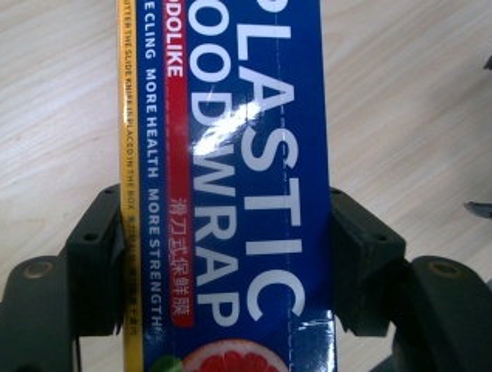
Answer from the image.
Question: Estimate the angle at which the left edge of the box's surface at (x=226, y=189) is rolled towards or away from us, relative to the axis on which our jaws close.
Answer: 4 degrees towards us

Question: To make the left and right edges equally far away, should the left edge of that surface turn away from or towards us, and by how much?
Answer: turn it 11 degrees away from us

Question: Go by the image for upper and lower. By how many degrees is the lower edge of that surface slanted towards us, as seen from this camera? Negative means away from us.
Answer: 5

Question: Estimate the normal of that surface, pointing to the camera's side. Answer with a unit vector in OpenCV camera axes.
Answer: [0.24, -0.10, -0.97]

